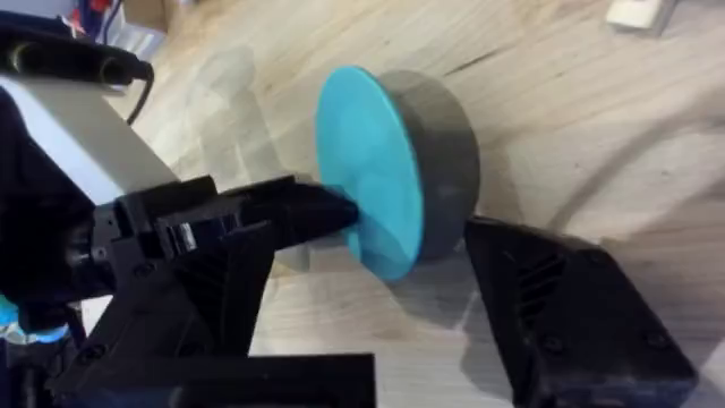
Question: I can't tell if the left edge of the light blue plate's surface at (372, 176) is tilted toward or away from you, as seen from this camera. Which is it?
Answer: away

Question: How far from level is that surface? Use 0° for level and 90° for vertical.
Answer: 25 degrees

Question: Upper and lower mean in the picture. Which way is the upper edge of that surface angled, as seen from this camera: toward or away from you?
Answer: toward

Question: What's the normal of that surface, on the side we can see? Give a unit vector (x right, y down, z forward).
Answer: (-0.88, 0.24, -0.40)

